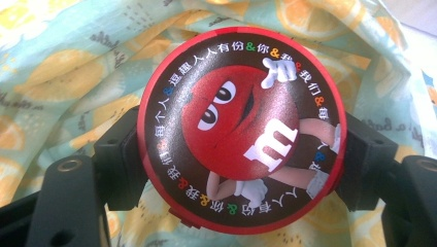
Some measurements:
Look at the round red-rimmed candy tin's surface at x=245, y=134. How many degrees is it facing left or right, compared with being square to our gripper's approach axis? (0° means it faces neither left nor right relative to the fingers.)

2° left

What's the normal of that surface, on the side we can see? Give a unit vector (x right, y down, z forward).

(-0.03, -0.02, -1.00)

